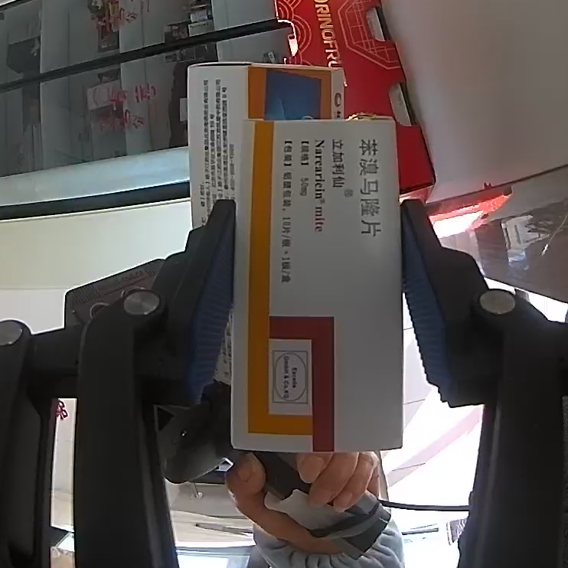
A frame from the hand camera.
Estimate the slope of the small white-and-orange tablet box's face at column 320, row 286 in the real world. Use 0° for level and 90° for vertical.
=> 87 degrees
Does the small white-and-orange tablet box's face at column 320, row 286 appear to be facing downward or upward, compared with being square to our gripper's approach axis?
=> up
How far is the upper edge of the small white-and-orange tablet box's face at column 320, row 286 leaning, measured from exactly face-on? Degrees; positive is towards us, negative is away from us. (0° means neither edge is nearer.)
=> 1
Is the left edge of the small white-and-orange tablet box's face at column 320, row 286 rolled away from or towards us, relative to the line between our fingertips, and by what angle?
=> 0 degrees
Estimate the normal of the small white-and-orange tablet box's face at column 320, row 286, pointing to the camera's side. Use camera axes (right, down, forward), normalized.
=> x=-0.07, y=0.01, z=-1.00
